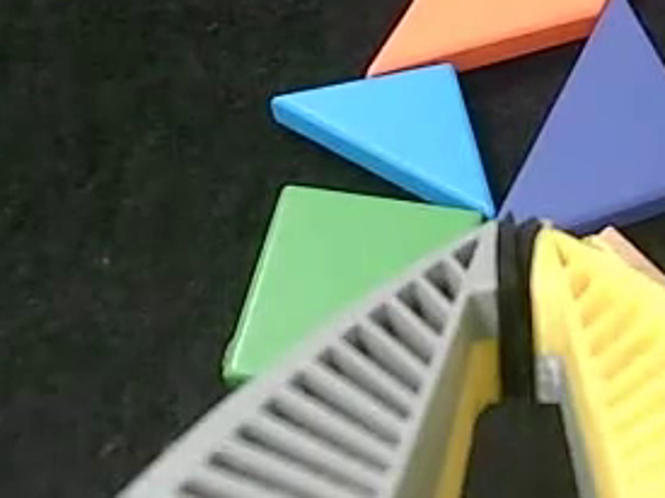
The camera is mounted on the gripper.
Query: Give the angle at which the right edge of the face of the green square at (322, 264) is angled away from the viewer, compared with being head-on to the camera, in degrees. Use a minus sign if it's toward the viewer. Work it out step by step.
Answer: Normal (right, down, forward): (-0.11, -0.45, -0.89)
Result: -7
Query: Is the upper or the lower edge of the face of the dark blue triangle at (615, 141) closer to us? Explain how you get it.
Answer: Normal (right, down, forward): (-0.10, -0.42, -0.90)
Result: The lower edge
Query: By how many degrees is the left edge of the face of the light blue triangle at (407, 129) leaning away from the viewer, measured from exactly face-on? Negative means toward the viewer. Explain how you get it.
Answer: Normal (right, down, forward): (-0.12, -0.43, -0.90)
Result: 4
